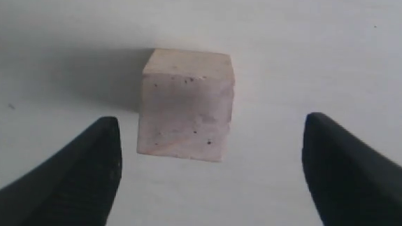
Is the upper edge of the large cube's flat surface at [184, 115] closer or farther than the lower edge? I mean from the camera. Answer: Closer
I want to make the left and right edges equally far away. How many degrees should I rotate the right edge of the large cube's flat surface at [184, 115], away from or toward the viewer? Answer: Turn it 5° away from the viewer
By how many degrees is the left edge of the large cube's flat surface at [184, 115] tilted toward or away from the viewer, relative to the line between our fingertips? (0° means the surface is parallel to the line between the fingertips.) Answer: 2° away
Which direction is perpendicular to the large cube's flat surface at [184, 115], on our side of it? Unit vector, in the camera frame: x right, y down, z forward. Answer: (-0.03, 0.43, -0.90)
